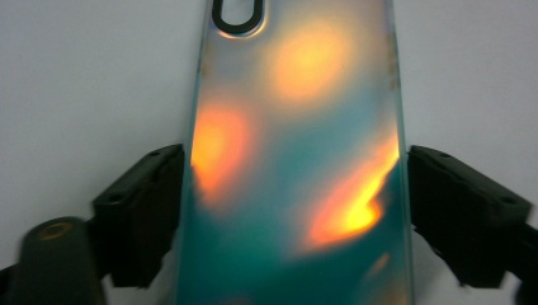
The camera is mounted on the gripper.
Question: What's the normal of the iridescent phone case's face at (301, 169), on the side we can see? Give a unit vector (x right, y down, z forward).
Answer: (-0.02, -0.26, -0.97)

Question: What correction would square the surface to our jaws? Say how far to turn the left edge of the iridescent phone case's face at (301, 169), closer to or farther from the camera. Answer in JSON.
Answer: {"turn": "closer", "degrees": 1}

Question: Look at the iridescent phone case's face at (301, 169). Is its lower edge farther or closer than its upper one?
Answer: closer

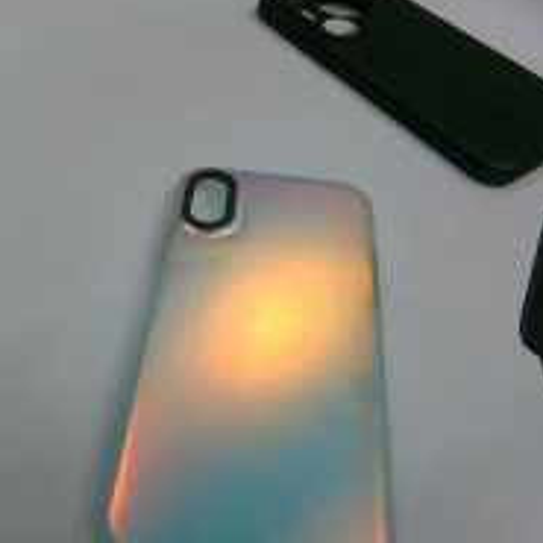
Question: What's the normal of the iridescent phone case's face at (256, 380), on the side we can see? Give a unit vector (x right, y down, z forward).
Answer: (0.16, -0.58, -0.80)

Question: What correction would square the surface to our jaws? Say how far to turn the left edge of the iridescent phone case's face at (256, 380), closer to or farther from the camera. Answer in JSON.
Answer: {"turn": "farther", "degrees": 1}

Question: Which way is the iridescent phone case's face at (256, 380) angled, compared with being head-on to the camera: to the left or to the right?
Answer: right

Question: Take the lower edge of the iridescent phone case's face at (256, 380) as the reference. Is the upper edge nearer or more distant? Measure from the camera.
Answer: more distant

